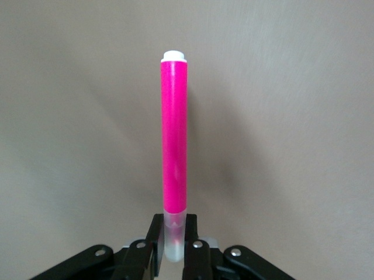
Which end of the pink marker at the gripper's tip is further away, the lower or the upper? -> Lower
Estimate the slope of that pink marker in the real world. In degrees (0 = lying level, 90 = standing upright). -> 1°
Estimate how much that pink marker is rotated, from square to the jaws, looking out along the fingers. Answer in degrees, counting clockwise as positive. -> 2
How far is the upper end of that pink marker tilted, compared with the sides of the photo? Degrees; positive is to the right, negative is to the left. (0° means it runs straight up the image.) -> 0
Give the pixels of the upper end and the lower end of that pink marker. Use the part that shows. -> (173, 50) and (175, 261)
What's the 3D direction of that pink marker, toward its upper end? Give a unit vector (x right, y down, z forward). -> (0.01, -0.96, -0.26)
